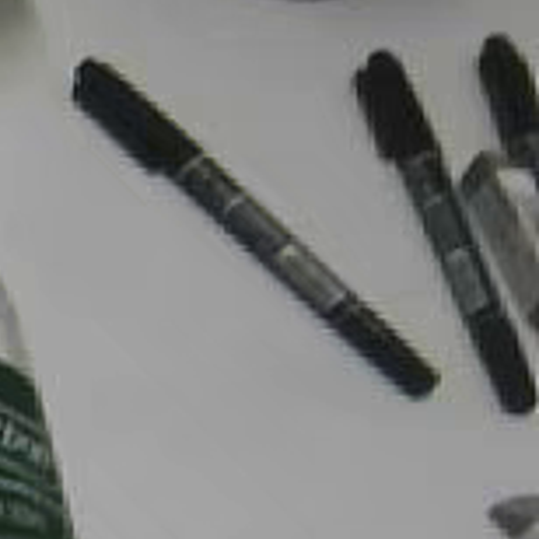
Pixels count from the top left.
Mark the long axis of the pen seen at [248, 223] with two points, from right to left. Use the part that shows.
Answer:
[430, 387] and [77, 69]
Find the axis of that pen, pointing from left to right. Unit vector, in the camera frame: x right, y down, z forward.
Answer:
[0.66, 0.67, -0.34]
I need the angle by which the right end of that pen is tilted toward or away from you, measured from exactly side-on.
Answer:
22° toward
